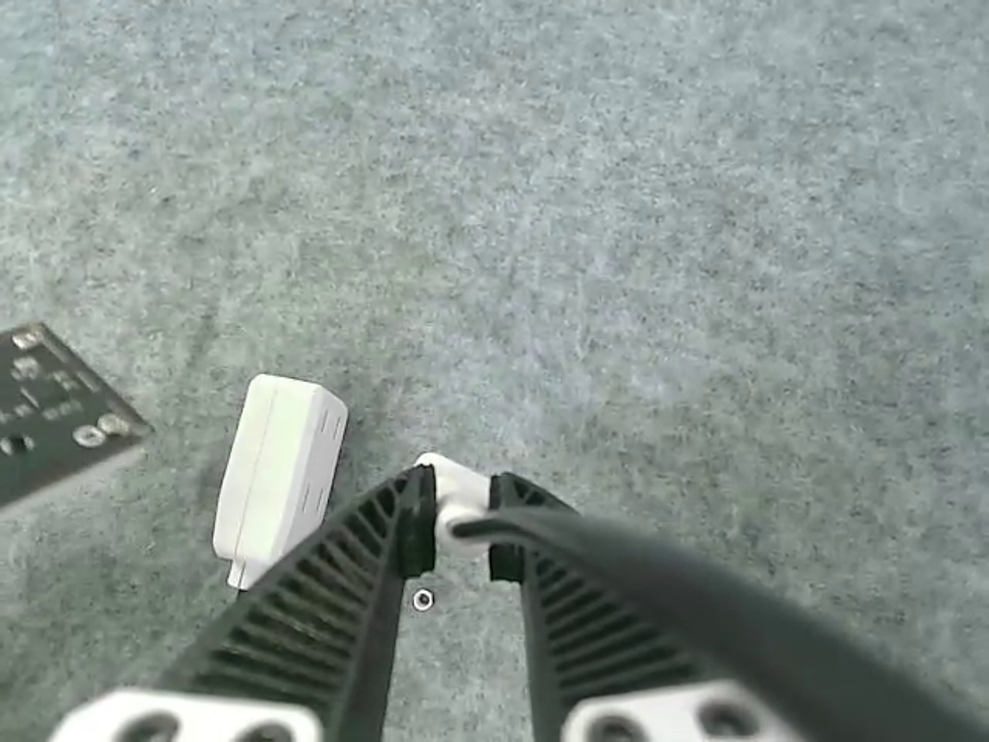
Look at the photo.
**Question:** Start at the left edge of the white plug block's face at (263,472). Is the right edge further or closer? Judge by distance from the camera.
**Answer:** closer

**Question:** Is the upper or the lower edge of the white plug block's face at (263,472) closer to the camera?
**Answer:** the lower edge

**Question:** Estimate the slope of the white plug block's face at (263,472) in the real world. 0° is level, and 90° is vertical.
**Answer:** 4°

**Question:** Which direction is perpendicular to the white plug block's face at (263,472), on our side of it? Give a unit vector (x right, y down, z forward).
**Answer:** x=-0.14, y=-0.29, z=-0.95

